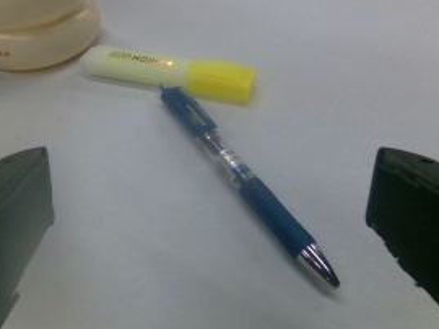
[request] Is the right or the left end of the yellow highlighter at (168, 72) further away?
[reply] Left.
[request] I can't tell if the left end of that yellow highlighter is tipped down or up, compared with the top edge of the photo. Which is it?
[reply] Up.
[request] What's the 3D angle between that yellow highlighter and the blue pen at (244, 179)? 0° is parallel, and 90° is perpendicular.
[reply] 43°.
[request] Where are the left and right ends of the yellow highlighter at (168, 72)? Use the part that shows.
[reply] (82, 58) and (253, 86)
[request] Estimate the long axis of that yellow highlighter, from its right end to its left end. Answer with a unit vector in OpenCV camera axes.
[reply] x=-0.96, y=-0.22, z=0.16
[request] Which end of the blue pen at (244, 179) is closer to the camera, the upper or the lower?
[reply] Lower.
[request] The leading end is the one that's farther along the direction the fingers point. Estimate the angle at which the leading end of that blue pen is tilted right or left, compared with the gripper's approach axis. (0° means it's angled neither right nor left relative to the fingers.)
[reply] Left by 29°.
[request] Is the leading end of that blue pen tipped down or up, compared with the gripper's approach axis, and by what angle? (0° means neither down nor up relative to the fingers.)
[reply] Up by 25°.
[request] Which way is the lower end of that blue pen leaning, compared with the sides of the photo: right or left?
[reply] Right.
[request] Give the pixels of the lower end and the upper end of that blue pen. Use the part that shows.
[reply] (335, 289) and (165, 84)
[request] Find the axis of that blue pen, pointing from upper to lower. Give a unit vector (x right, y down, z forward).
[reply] x=0.52, y=0.65, z=-0.55
